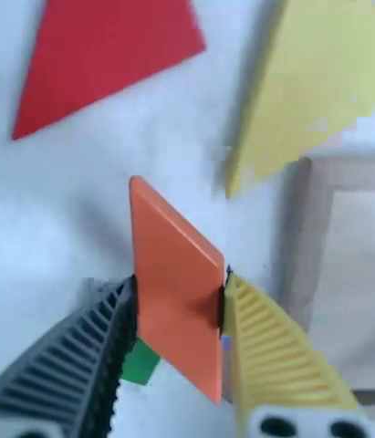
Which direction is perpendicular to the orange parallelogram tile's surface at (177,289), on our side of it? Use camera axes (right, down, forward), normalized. (-0.14, 0.39, -0.91)
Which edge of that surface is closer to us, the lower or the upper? upper
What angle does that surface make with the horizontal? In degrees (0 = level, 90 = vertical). 11 degrees
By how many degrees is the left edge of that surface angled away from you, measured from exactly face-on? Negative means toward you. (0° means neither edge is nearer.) 11
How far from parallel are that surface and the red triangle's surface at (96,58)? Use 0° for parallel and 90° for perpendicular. 12 degrees
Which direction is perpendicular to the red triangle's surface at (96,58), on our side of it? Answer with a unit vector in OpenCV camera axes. (0.07, 0.42, -0.91)
